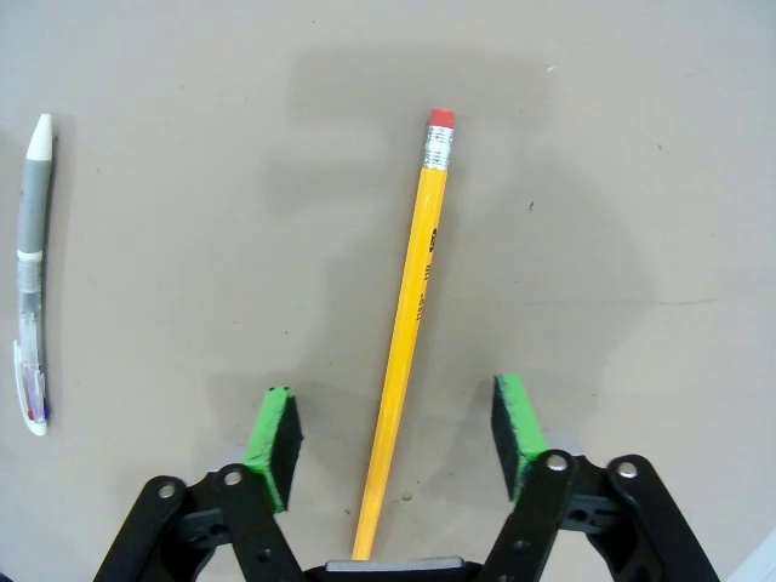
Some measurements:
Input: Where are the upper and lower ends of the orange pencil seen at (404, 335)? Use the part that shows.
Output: (444, 109) and (360, 560)
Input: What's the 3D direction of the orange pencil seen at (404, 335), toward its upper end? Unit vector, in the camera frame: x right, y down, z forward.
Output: x=0.15, y=-0.94, z=-0.31
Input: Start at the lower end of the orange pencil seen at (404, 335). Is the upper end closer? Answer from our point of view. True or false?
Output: True.
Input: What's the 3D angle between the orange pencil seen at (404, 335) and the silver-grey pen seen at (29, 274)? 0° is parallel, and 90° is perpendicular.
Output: 12 deg.
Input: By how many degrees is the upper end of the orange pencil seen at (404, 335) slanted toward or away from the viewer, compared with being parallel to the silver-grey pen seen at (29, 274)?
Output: Toward by 1 deg.
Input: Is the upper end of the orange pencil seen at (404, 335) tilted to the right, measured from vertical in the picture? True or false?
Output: True.
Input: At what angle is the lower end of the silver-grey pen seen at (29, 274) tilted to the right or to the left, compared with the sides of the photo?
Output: Left by 2 deg.
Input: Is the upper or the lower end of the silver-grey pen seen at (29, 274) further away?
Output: Lower.
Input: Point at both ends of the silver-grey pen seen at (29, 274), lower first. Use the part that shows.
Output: (39, 436) and (50, 114)
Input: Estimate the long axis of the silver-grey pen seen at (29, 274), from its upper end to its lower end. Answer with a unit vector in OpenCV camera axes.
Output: x=-0.36, y=0.88, z=0.31
